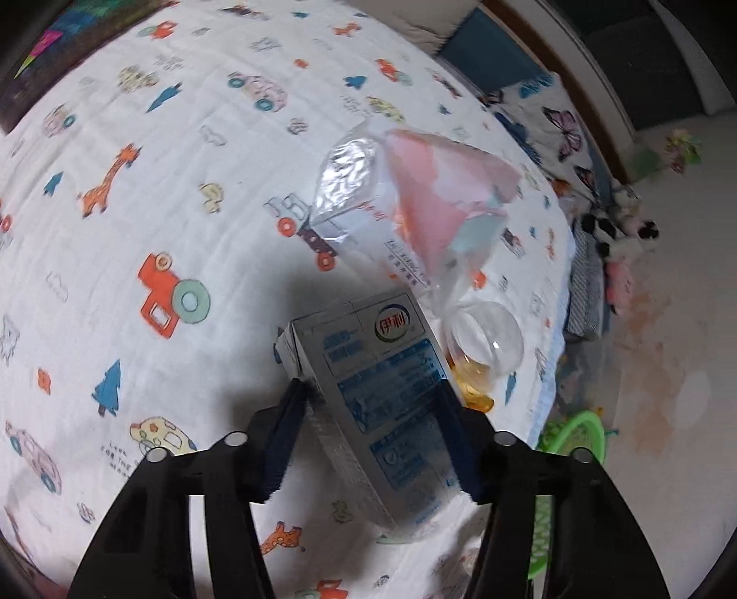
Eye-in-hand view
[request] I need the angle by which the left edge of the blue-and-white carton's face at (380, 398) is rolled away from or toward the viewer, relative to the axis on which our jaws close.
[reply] toward by 24°
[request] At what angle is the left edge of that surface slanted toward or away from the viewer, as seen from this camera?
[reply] toward by 27°
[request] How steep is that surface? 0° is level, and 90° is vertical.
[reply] 12°
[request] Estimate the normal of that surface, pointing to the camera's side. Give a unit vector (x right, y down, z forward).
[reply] (0.42, -0.33, -0.84)
